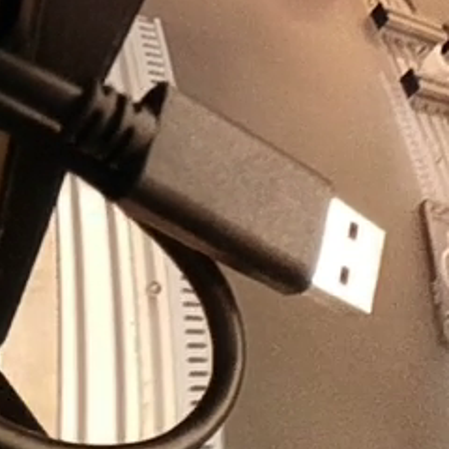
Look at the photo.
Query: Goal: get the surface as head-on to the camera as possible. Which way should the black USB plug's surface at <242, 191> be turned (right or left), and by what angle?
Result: turn it left by 40°
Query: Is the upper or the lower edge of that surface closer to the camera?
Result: lower
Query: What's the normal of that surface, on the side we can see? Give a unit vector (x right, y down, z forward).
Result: (0.62, -0.07, -0.78)
